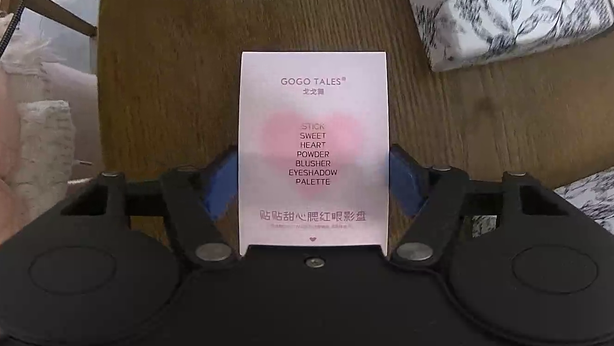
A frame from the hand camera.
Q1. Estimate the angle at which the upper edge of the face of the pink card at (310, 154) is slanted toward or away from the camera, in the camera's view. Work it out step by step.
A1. Normal (right, down, forward): x=0.04, y=0.08, z=-1.00
Result: toward the camera by 1°

